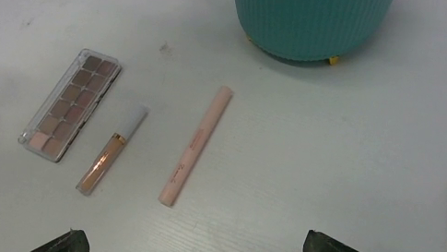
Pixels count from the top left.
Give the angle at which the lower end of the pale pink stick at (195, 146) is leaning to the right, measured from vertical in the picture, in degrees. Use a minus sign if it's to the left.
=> -29
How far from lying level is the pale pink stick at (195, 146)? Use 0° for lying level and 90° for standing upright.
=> 0 degrees.
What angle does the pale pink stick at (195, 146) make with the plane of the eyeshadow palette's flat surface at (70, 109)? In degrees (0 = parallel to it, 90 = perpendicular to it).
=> 0 degrees.
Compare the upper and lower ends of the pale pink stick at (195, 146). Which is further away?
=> Upper.
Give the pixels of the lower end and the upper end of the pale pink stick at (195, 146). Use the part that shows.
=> (163, 204) and (228, 87)
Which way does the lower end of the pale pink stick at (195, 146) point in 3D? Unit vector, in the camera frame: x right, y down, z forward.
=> [-0.43, 0.79, -0.43]
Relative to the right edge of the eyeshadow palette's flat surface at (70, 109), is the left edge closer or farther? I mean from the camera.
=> Farther.
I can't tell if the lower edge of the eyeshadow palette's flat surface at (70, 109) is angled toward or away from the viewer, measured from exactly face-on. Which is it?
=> Toward.
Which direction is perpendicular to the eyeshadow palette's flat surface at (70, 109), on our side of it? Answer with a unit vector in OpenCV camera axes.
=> [-0.12, -0.51, -0.85]
